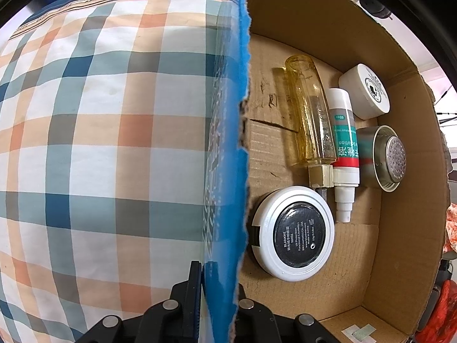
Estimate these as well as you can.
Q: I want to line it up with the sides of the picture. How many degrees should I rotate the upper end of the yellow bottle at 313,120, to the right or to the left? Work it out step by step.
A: Ends: upper 294,55; lower 322,188
Result: turn it 12° right
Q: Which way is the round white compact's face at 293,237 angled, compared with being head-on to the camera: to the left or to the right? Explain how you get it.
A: Normal (right, down, forward): (0.23, -0.22, -0.95)
Result: right
